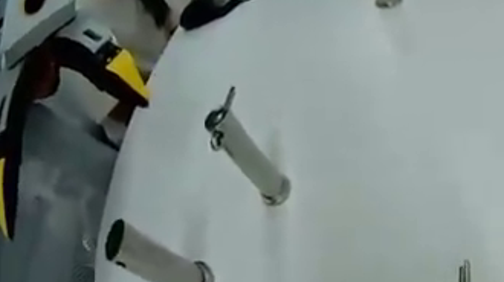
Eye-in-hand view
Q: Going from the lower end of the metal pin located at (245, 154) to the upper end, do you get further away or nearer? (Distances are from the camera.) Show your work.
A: Ends: upper (208, 108); lower (285, 199)
Axis, lower to upper (right, down, forward): x=-0.50, y=-0.60, z=-0.62
Result: nearer
